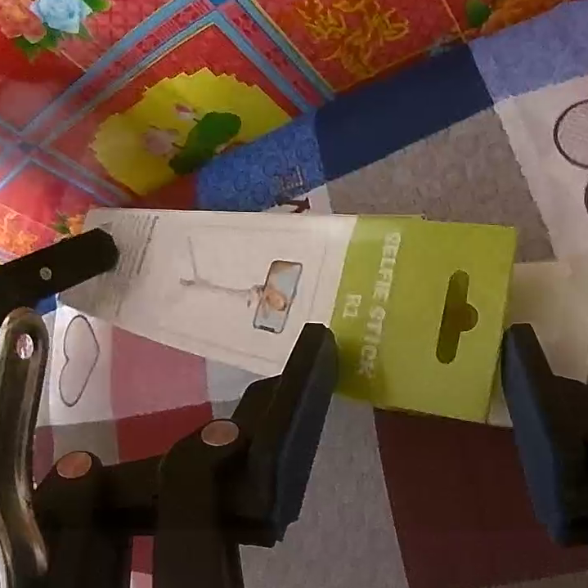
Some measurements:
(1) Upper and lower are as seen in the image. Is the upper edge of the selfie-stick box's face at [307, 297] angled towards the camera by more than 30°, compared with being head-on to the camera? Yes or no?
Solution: No
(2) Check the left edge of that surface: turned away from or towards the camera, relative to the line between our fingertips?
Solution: Away
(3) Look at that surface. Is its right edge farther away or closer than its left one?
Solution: Closer
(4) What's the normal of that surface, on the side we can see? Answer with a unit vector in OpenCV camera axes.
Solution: (-0.58, -0.23, -0.78)
